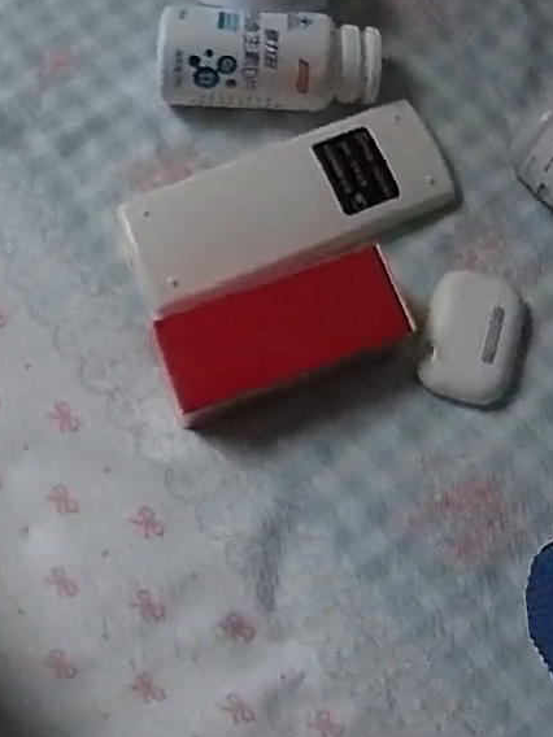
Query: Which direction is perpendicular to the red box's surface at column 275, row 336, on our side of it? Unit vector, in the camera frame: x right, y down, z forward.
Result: x=0.11, y=-0.16, z=-0.98
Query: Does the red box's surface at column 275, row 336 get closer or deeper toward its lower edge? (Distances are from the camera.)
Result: Closer.
